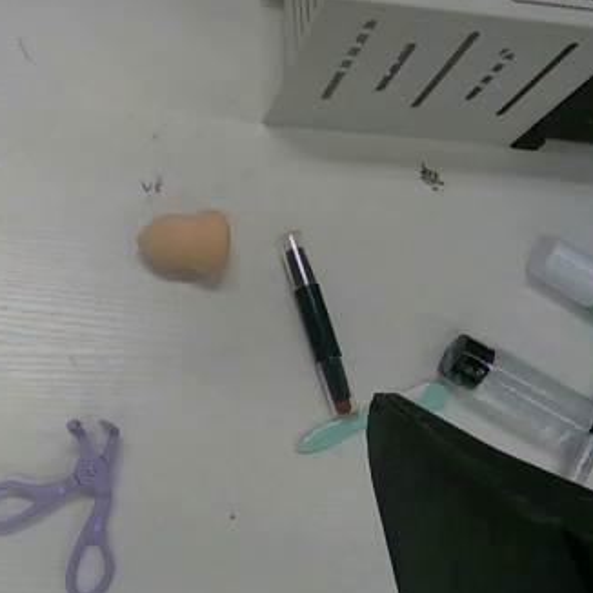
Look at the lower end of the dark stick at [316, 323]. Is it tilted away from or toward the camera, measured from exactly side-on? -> toward the camera
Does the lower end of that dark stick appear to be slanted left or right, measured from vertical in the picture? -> right
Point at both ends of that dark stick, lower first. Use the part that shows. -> [345, 415] and [288, 233]
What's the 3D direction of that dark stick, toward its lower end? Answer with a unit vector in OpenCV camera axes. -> [0.29, 0.93, -0.22]
